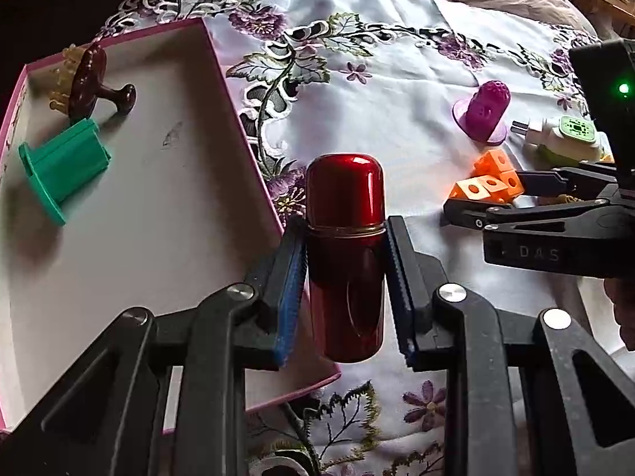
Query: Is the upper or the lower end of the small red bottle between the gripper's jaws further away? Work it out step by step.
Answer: Ends: upper (344, 153); lower (348, 362)
Axis, lower to upper (right, down, forward): x=-0.02, y=-0.99, z=-0.17
Result: Lower
